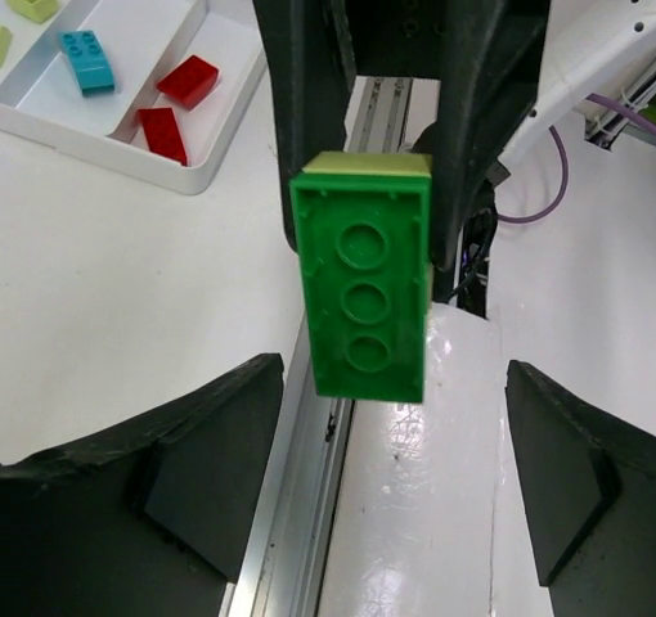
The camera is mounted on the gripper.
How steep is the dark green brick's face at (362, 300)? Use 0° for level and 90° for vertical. 60°
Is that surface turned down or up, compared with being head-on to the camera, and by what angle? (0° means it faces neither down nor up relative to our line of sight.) down by 29°
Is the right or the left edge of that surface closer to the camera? right
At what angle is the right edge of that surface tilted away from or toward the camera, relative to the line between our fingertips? toward by 3°
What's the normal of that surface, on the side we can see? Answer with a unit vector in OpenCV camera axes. [-0.21, 0.49, -0.85]
